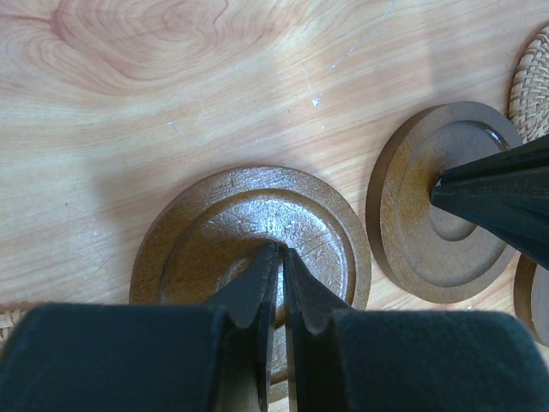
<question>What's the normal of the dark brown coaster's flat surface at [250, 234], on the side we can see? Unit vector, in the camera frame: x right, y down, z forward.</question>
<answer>[0.33, 0.14, -0.93]</answer>
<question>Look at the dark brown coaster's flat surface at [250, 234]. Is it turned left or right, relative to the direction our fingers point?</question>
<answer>right</answer>
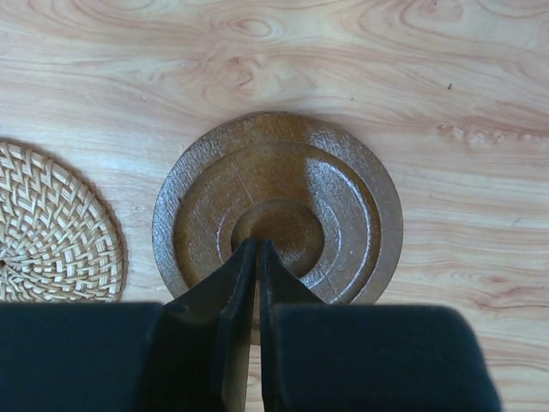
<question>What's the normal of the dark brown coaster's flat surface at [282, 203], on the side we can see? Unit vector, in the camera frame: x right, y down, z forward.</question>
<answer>[0.00, 0.29, -0.96]</answer>
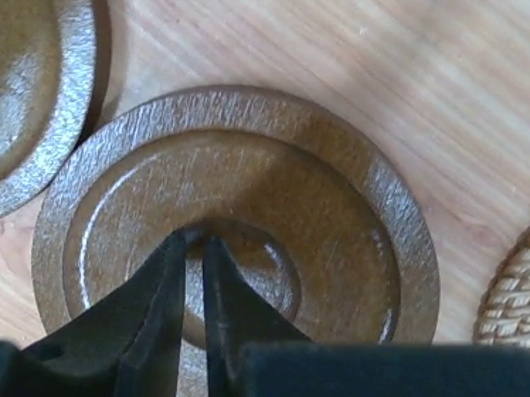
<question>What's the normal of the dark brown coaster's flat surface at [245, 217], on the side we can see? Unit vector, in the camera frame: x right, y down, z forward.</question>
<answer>[-0.09, 0.31, -0.95]</answer>
